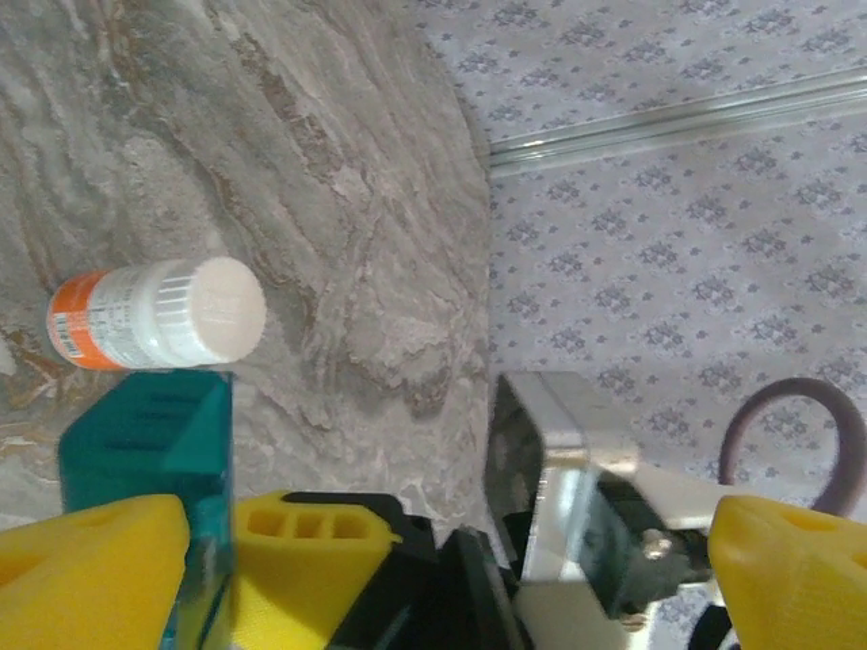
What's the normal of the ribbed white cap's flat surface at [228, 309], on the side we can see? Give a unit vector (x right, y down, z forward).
x=0.91, y=-0.06, z=-0.42
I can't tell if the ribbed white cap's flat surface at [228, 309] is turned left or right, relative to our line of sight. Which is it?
right
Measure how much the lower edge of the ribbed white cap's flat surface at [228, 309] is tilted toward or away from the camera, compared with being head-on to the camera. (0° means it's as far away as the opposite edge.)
6 deg toward
